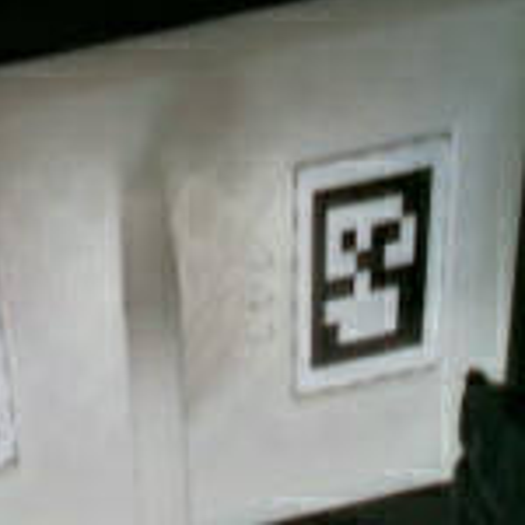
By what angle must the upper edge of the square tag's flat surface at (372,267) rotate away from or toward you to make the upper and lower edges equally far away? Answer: Turn it 31 deg away from me.
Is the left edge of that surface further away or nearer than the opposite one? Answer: Nearer.
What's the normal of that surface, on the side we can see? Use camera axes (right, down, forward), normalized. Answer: [0.26, 0.47, -0.84]
